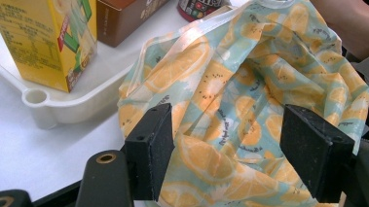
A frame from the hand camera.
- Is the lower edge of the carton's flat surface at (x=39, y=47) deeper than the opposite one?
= Yes.
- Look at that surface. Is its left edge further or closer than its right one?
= Further.
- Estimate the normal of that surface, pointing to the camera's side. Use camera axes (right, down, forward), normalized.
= x=-0.16, y=0.75, z=-0.64
